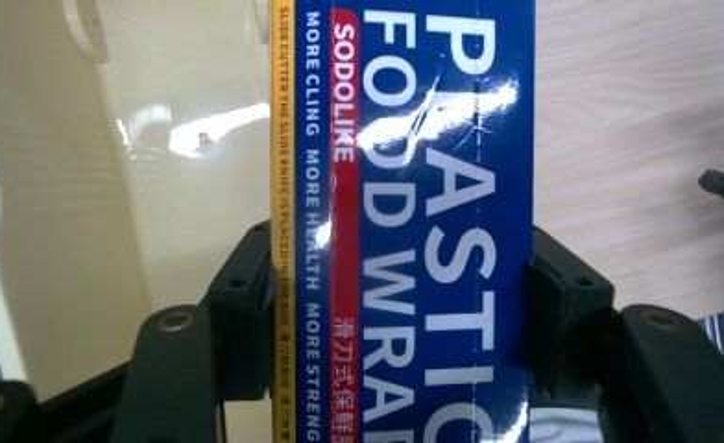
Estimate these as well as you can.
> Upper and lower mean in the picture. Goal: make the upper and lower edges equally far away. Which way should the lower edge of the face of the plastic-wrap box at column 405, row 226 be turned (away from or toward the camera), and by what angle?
turn it toward the camera by 1°
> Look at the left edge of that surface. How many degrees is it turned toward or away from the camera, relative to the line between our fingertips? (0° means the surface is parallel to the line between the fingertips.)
toward by 6°
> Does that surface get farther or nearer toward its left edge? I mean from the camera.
nearer
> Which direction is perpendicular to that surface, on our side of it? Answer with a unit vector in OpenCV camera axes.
x=0.13, y=0.01, z=-0.99
